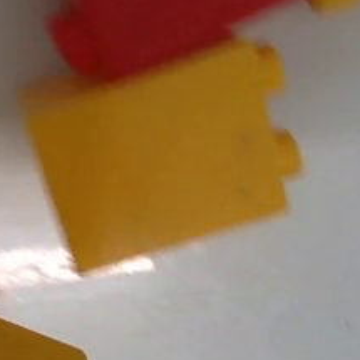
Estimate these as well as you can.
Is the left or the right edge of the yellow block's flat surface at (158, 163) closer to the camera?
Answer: the left edge
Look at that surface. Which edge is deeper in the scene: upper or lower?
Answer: the lower edge
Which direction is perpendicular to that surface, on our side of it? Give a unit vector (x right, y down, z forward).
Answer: x=0.27, y=0.30, z=-0.91
